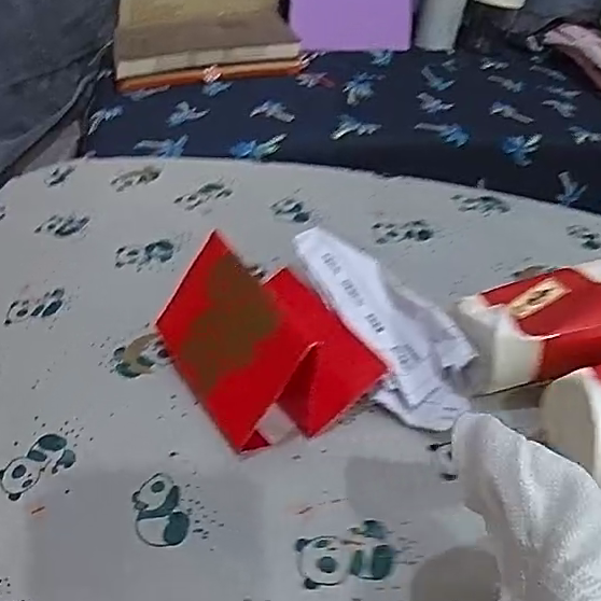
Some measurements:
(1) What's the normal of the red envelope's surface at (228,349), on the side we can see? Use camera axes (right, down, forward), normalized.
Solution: [-0.69, -0.20, -0.70]
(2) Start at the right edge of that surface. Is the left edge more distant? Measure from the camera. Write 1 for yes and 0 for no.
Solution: 1
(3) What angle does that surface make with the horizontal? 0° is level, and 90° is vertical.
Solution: 56°
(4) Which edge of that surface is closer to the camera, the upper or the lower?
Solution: lower
